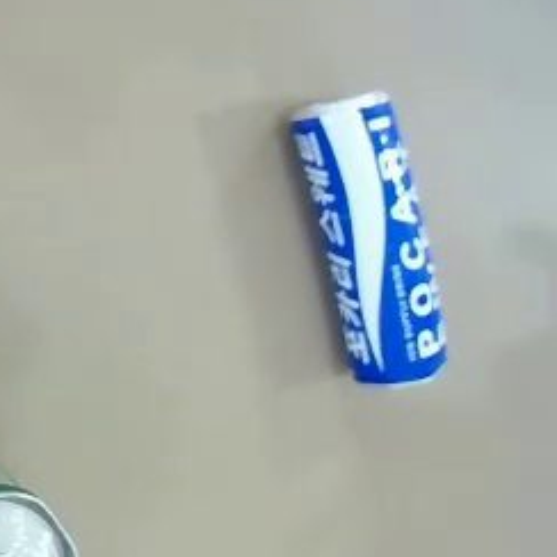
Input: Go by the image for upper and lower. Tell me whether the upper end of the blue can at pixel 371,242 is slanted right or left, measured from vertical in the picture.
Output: left
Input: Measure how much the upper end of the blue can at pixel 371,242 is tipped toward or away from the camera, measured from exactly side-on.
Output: 10° toward the camera
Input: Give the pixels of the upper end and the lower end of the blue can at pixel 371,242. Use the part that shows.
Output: 332,101 and 398,385
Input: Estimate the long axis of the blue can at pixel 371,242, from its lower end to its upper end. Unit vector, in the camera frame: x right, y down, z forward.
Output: (-0.22, -0.96, -0.19)
